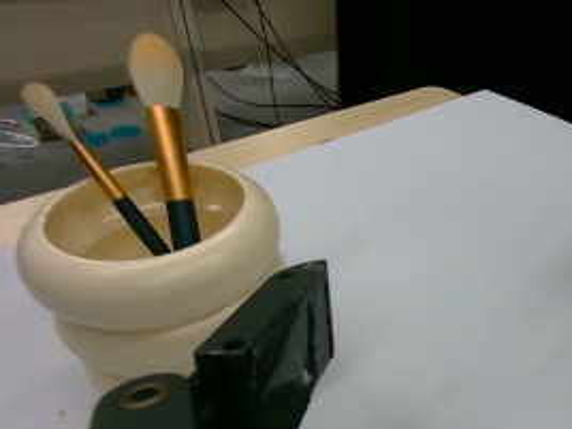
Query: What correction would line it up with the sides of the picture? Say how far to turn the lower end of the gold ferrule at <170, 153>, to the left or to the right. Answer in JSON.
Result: {"turn": "left", "degrees": 12}
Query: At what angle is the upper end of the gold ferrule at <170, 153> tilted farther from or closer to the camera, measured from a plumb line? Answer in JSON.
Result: {"direction": "farther", "degrees": 36}
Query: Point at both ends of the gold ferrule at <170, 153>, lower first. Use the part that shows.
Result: <180, 198> and <160, 105>
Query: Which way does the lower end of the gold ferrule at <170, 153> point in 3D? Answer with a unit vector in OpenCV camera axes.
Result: (0.17, 0.98, -0.04)
